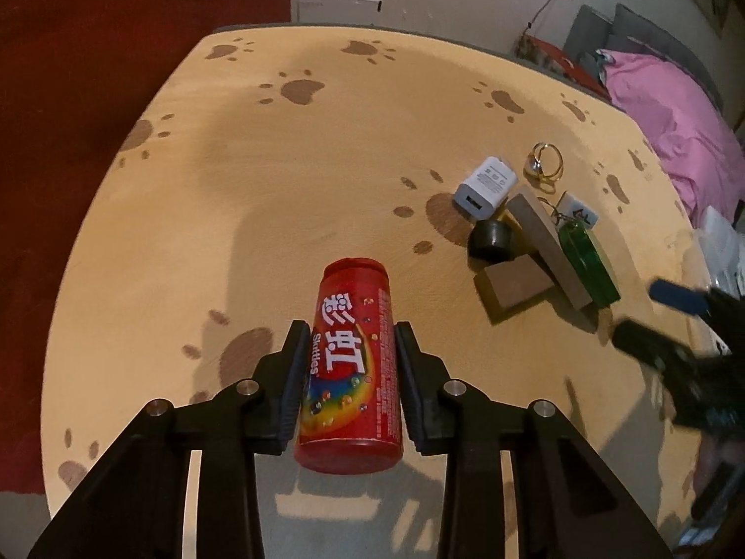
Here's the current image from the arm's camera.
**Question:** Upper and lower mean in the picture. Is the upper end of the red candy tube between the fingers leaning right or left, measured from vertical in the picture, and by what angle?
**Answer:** 1° right

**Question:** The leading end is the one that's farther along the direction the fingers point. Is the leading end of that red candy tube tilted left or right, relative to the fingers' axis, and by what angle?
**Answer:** 2° right

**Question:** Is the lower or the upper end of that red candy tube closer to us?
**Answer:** the lower end

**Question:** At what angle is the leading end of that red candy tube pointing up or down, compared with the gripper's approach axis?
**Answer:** 22° up

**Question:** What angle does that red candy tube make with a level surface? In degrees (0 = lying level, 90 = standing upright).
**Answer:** 25°

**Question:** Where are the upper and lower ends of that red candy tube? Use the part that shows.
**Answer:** (x=356, y=258) and (x=353, y=474)

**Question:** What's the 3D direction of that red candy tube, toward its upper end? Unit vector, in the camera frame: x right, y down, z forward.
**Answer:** [-0.03, -0.68, 0.74]

